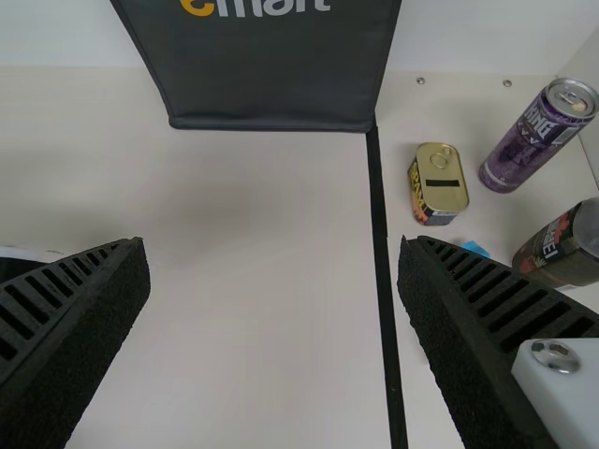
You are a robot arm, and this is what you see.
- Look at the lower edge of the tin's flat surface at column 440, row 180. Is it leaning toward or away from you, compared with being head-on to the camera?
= Toward.
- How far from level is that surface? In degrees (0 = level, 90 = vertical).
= 1 deg.
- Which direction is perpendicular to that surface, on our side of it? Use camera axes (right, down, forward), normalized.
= [0.01, -0.43, -0.90]
